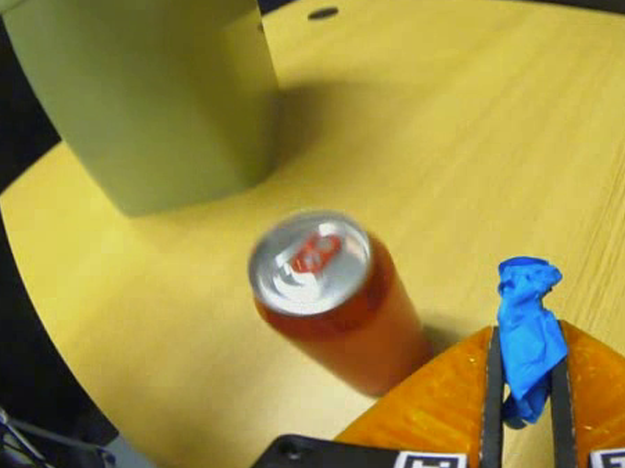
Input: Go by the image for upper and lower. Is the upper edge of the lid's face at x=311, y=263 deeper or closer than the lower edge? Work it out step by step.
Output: Normal (right, down, forward): (-0.33, -0.52, -0.79)
Result: Deeper
